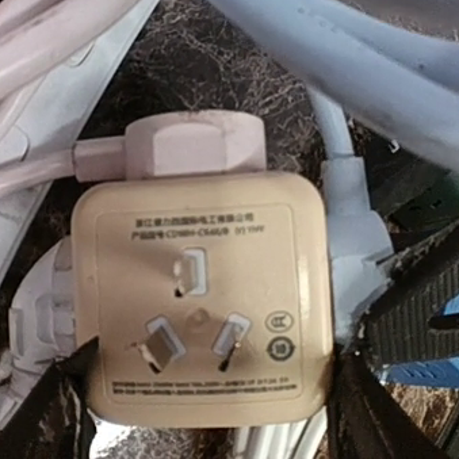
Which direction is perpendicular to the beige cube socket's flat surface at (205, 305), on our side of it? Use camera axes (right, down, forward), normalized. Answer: [-0.02, -0.05, -1.00]
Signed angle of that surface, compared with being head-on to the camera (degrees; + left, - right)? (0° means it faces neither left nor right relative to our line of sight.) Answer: 4
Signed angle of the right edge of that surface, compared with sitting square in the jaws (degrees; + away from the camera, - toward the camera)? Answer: -3
